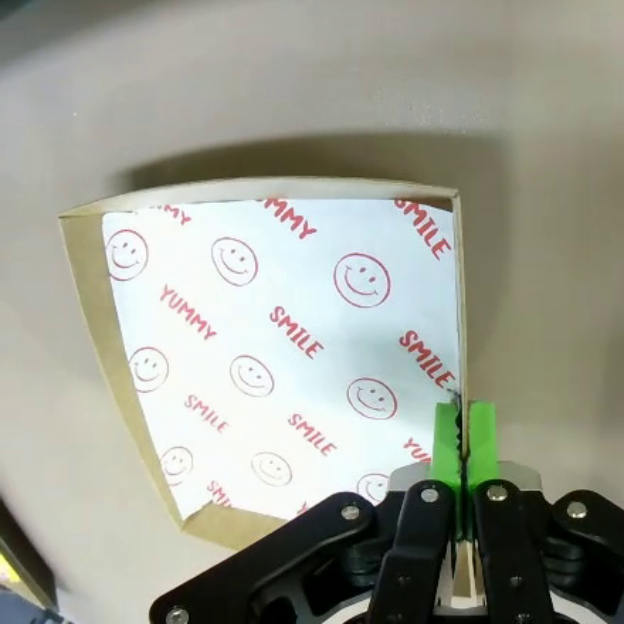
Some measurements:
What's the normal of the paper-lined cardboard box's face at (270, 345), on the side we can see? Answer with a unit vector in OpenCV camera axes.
[-0.36, 0.43, -0.83]
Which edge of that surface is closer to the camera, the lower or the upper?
the upper edge
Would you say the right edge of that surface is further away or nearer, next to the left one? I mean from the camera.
nearer
